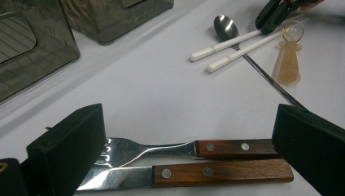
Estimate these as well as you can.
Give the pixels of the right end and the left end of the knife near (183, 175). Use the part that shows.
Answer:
(290, 168) and (78, 181)
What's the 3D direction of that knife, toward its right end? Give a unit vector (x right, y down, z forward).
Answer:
x=1.00, y=-0.04, z=0.06
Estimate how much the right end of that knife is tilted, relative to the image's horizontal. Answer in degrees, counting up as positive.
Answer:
4
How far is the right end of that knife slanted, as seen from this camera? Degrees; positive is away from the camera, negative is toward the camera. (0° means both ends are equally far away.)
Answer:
7
